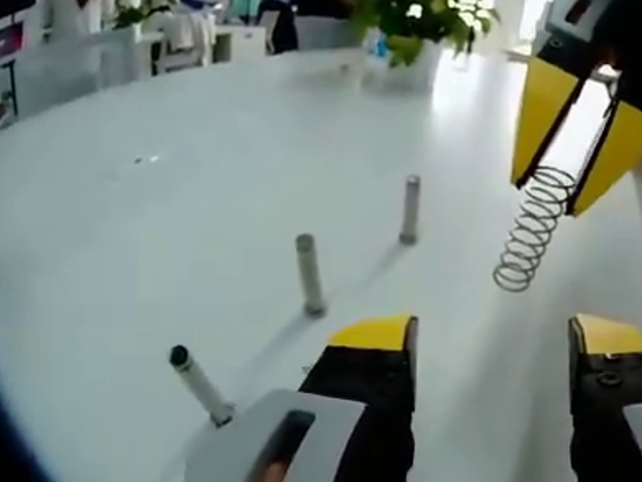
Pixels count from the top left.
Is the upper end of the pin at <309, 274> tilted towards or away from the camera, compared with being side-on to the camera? Towards
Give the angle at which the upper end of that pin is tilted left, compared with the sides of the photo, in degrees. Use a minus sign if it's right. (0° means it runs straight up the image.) 9
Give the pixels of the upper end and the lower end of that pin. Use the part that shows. <304, 234> and <317, 315>
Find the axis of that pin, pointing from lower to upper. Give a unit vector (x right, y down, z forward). [-0.06, -0.79, -0.61]
